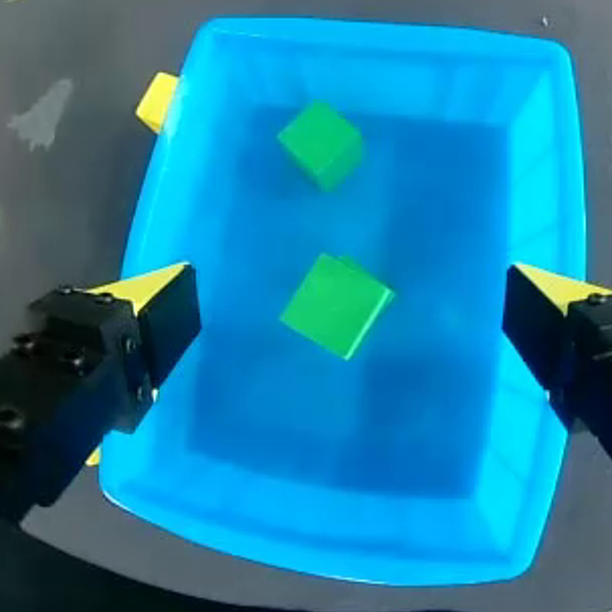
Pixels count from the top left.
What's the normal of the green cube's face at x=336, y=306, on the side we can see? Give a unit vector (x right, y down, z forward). [-0.17, -0.02, -0.98]
